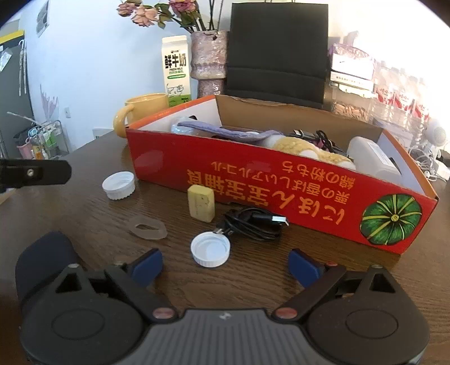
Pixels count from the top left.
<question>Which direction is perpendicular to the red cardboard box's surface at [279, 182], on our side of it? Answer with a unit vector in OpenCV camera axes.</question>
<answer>x=-0.42, y=0.52, z=-0.74</answer>
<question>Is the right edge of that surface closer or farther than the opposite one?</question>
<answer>Closer</answer>
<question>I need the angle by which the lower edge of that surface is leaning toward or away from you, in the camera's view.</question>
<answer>Away by 32 degrees</answer>
